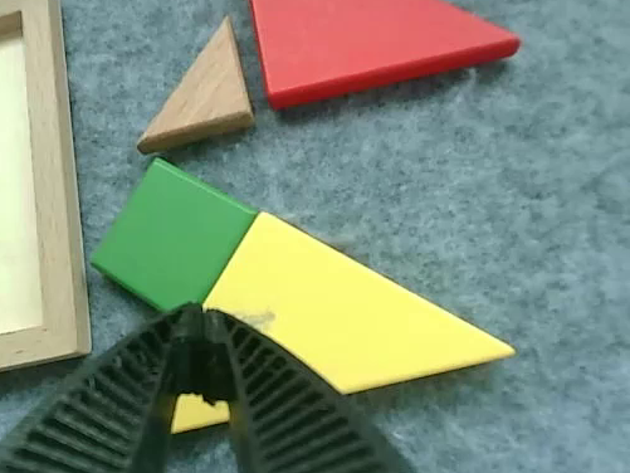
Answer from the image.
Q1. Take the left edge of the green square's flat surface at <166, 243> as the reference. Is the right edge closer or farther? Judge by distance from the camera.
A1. closer

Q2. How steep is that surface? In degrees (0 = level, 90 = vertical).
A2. 2°

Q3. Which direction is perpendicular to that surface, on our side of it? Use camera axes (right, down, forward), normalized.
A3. [-0.09, -0.24, -0.97]

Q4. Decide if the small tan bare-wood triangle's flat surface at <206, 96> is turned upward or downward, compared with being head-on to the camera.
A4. up

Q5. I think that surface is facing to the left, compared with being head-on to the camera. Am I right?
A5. yep

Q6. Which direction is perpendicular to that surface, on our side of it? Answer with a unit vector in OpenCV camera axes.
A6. [-0.08, -0.30, -0.95]

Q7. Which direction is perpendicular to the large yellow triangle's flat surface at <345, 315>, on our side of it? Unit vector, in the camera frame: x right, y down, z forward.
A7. [-0.07, -0.22, -0.97]

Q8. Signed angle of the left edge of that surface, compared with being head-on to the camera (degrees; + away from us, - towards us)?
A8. 1

